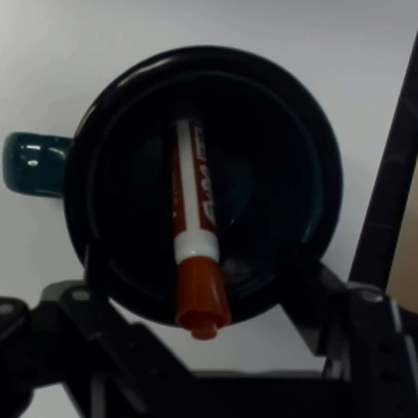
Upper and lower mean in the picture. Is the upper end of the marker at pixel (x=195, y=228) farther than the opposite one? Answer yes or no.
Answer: yes
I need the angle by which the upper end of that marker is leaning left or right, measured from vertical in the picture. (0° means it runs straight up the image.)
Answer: 5 degrees left
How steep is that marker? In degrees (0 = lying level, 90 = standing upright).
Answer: 46 degrees
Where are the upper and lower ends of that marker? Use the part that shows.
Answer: (x=186, y=119) and (x=203, y=340)
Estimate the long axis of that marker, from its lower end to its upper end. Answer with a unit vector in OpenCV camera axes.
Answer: (-0.08, -0.79, 0.61)
